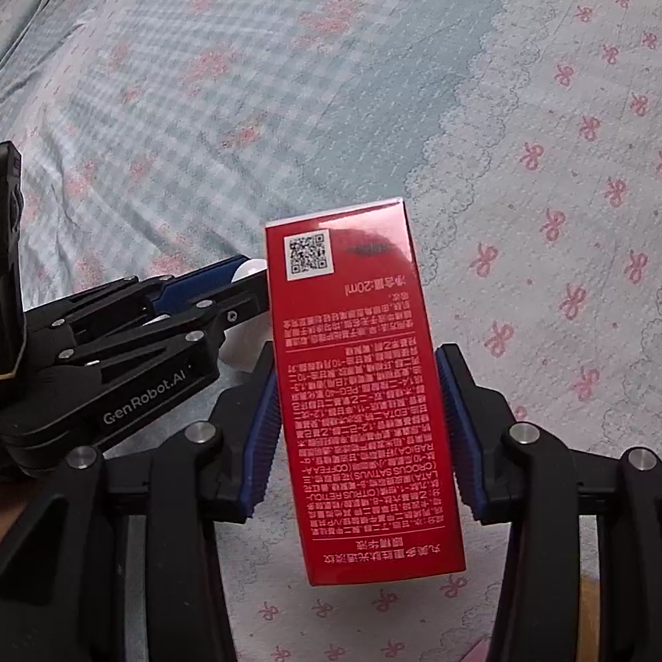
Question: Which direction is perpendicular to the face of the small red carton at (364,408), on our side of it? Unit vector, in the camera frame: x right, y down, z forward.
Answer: (-0.21, -0.12, -0.97)

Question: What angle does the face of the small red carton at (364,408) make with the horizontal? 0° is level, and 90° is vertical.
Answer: 9°

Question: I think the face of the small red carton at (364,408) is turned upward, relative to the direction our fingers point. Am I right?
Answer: yep

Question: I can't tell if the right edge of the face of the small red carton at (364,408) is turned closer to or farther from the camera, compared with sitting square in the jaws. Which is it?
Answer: closer

